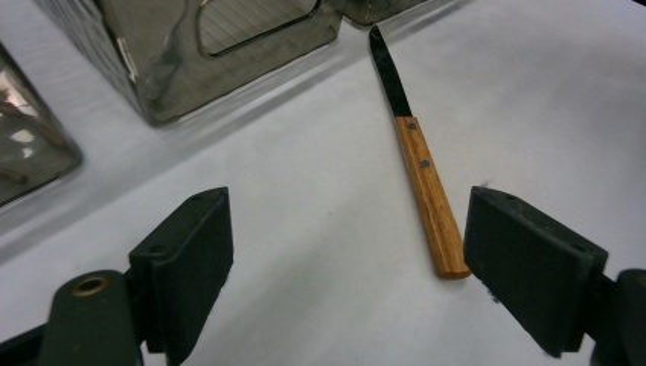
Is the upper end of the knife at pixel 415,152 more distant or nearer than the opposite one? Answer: more distant
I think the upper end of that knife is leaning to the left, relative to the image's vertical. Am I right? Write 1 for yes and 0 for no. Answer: 1
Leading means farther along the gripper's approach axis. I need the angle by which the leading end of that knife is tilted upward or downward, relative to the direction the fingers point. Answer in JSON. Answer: {"direction": "up", "degrees": 38}
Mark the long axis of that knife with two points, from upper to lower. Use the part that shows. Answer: 372,27 and 458,278
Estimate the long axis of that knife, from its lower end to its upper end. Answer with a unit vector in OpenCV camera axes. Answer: (-0.10, -0.82, 0.57)
